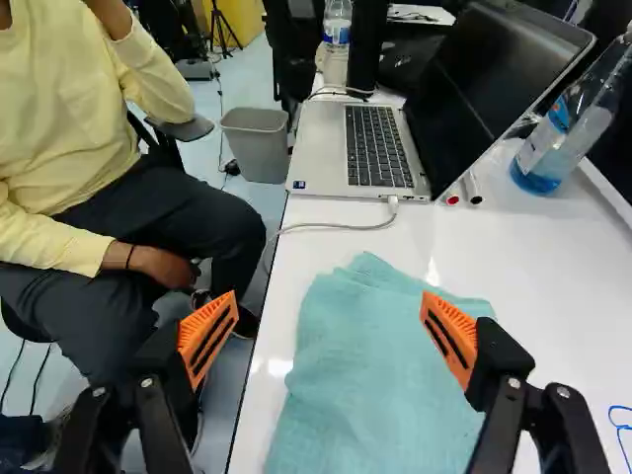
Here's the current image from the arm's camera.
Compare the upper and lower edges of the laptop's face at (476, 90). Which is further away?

the upper edge

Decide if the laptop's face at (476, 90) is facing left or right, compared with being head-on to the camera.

left

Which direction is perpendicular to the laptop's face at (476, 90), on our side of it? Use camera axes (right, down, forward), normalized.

(-0.94, -0.24, -0.23)

